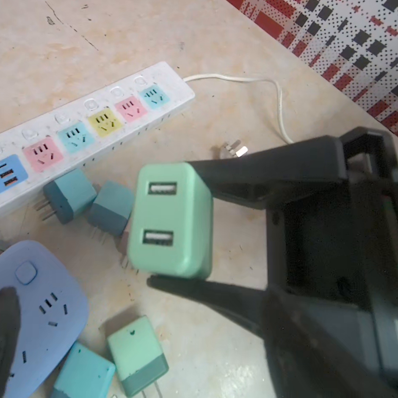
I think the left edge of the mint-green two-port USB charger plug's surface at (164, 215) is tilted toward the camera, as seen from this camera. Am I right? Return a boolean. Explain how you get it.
Normal (right, down, forward): [-0.24, -0.23, -0.94]
Result: False
